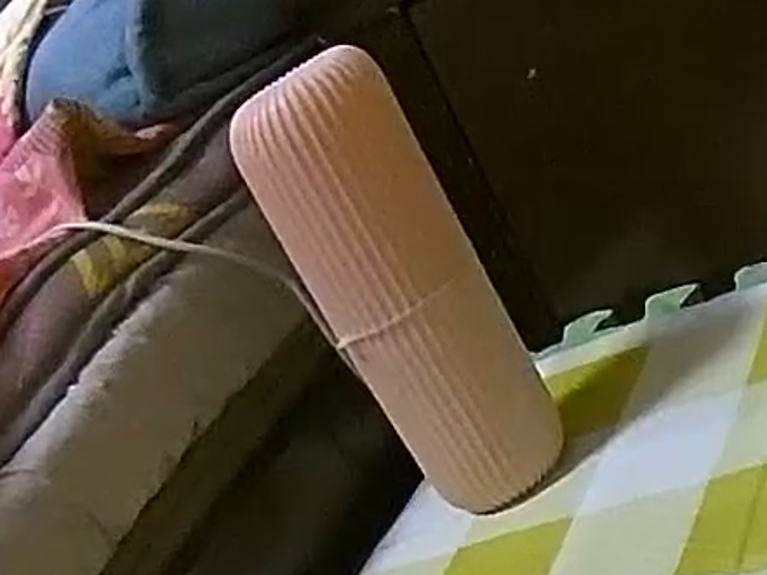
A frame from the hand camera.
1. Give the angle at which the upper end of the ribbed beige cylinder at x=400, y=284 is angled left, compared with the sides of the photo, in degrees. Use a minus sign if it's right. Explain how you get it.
Ends: upper x=283, y=75; lower x=526, y=492
Result: 30
